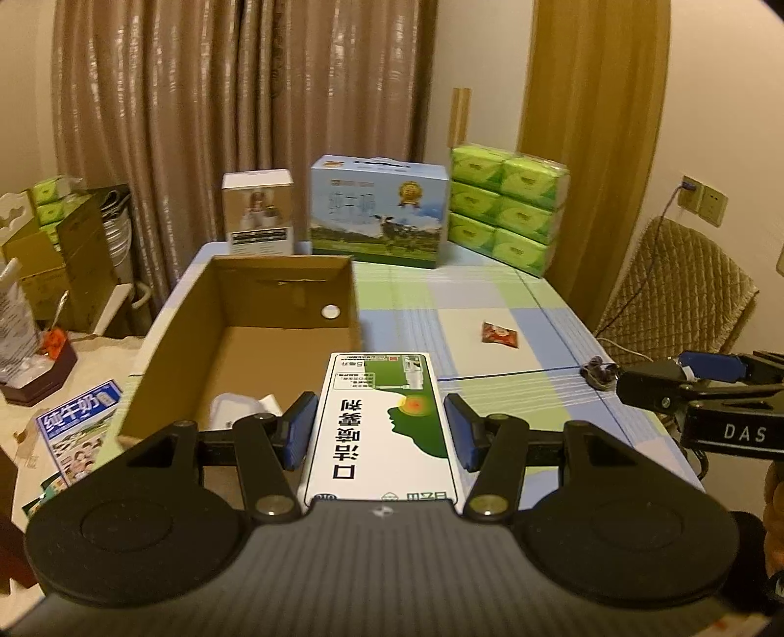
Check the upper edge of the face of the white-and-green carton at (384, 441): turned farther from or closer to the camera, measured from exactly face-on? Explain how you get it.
Normal (right, down, forward): [0.02, -0.94, -0.34]
Result: Farther from the camera
